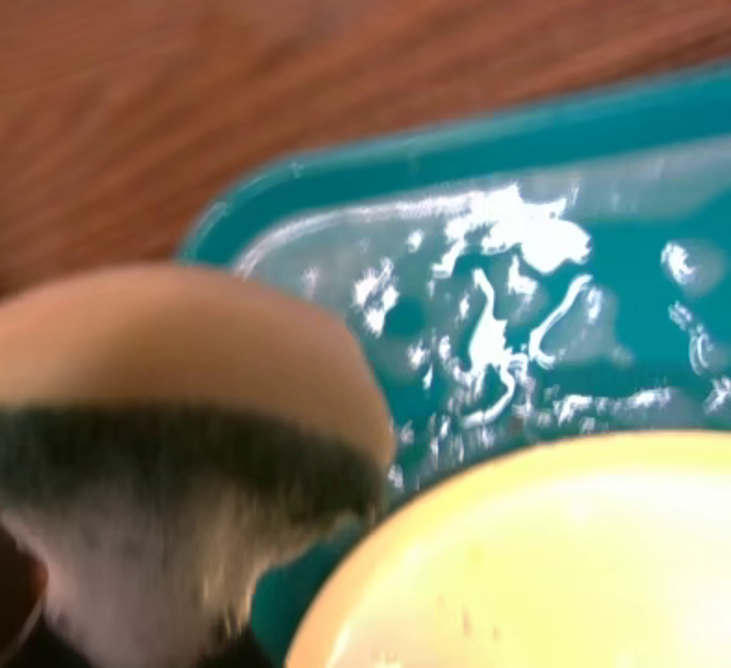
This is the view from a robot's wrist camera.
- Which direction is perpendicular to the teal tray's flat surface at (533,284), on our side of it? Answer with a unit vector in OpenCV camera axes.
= x=0.00, y=-0.10, z=-0.99
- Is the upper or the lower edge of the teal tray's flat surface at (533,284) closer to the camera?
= lower
